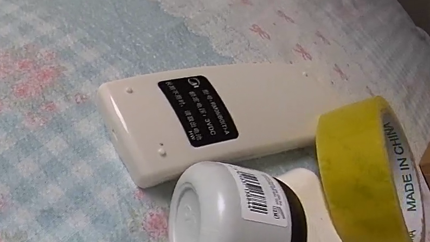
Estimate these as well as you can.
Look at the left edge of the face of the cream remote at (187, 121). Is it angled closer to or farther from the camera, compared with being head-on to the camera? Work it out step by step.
Normal (right, down, forward): (0.39, -0.45, -0.80)
Result: closer to the camera
